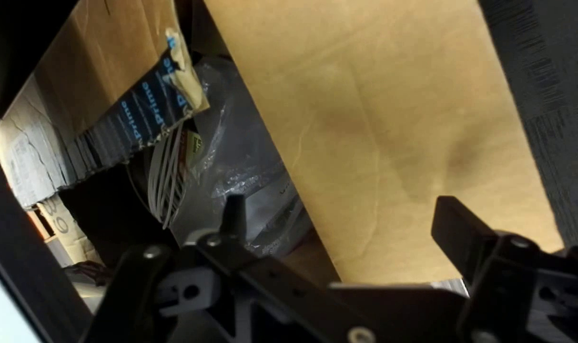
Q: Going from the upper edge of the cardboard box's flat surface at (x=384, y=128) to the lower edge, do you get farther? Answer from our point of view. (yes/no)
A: yes
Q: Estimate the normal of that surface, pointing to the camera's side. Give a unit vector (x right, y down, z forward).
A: (-0.35, 0.36, -0.86)
